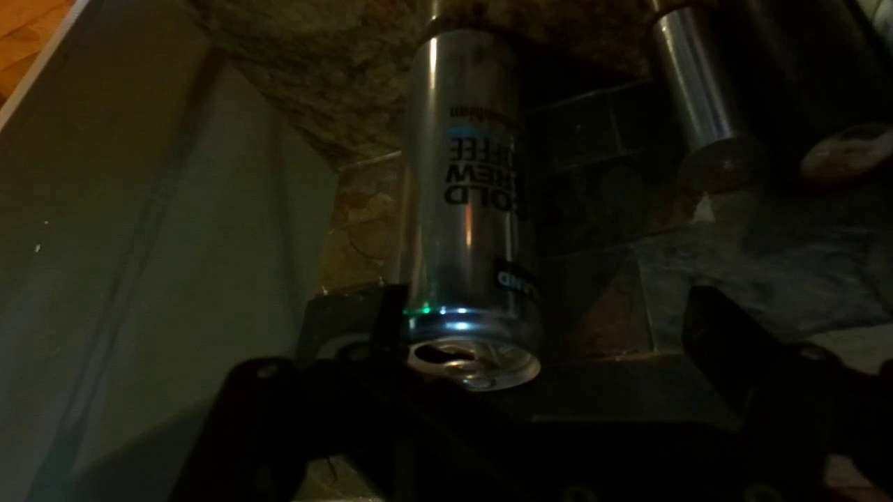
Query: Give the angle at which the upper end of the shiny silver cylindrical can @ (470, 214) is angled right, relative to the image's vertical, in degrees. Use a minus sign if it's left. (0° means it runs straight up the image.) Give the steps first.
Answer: Ends: upper (460, 29); lower (480, 390)
Result: -3
